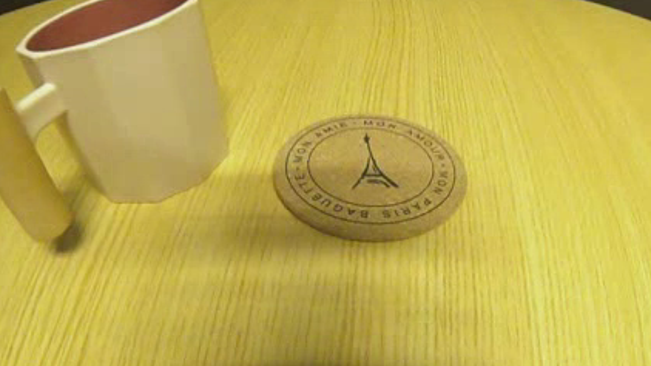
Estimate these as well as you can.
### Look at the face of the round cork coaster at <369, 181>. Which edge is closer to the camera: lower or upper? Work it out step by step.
Normal (right, down, forward): [-0.03, -0.71, -0.71]
Result: lower

